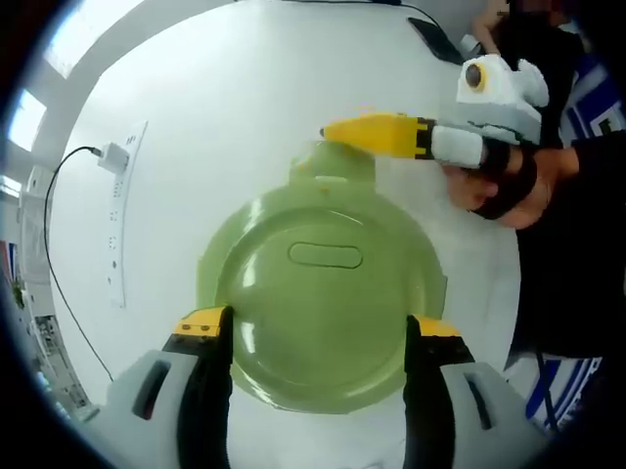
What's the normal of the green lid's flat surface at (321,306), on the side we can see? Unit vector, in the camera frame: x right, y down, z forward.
x=-0.03, y=-0.10, z=-0.99

